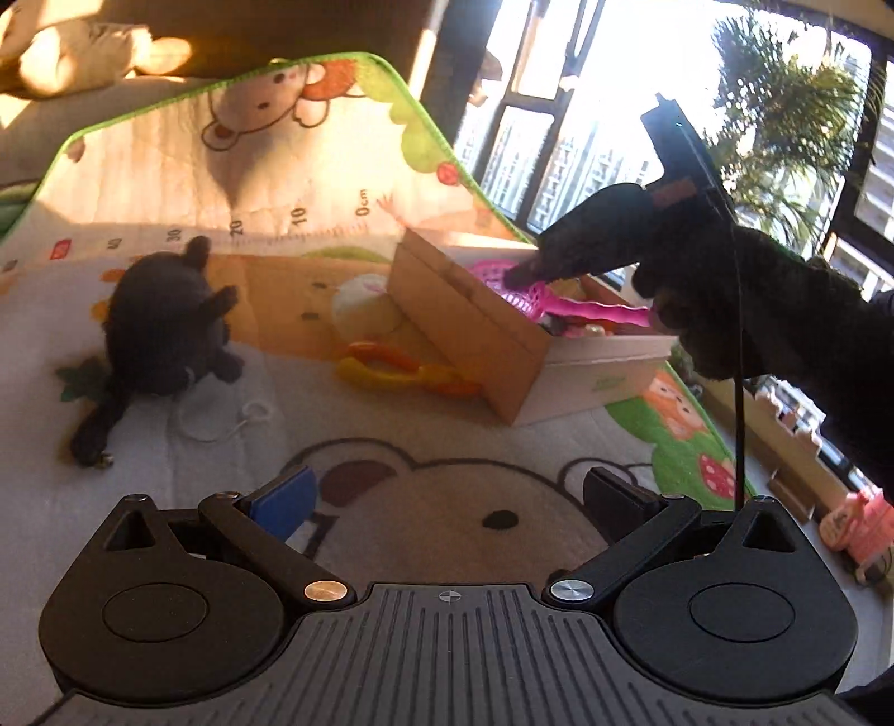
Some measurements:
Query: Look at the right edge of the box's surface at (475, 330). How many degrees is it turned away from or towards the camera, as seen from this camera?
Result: 49° towards the camera
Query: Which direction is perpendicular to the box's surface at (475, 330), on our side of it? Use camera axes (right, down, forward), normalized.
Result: x=-0.79, y=0.04, z=-0.61
